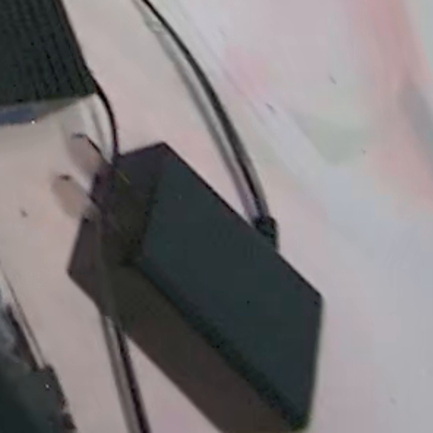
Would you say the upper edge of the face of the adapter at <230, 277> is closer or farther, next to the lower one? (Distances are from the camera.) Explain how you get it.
Normal (right, down, forward): (0.72, -0.23, -0.65)
Result: Farther
